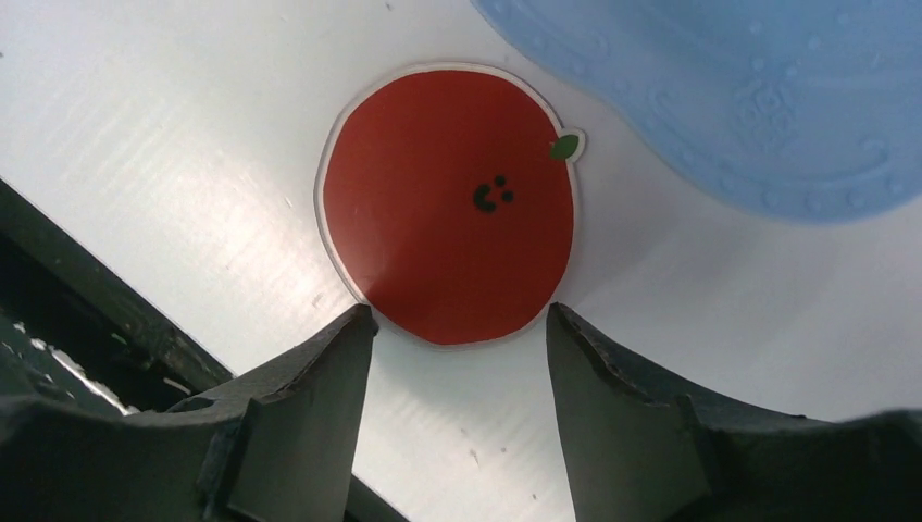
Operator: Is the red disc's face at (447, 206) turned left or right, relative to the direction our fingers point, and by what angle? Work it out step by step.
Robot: Normal (right, down, forward): (-0.02, 0.18, -0.98)
Fingers: (0.00, -0.78, 0.63)
Result: 2 degrees left
